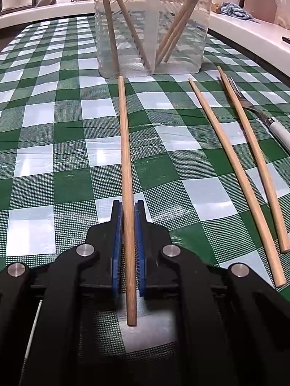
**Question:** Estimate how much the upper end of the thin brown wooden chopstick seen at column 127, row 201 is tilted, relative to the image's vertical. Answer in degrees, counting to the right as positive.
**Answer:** -3

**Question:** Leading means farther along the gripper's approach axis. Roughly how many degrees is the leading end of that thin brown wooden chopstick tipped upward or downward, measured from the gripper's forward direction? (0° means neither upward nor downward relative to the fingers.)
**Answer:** Up by 29 deg.

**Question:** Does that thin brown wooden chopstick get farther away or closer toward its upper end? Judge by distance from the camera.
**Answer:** Farther away.

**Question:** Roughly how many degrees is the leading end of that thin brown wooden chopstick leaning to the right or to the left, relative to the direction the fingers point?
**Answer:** Left by 2 deg.

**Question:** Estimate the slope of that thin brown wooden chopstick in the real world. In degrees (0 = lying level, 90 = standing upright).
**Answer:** 0 deg.

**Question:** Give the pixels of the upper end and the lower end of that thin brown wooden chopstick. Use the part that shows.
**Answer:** column 122, row 75 and column 133, row 325

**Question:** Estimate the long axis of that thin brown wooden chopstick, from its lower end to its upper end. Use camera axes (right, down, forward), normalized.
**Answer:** x=-0.09, y=-0.81, z=0.58

